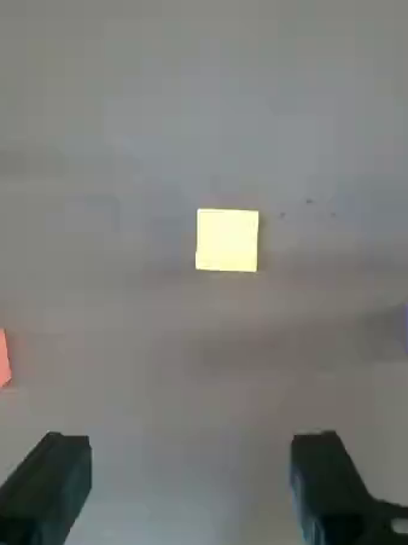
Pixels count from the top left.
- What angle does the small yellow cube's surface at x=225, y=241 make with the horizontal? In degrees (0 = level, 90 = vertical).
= 2°
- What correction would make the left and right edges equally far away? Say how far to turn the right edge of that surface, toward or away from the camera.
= Turn it 2° away from the camera
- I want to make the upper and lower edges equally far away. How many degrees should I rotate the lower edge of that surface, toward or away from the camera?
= Turn it 2° toward the camera
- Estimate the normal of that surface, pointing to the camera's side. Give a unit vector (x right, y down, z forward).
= x=-0.08, y=0.11, z=-0.99
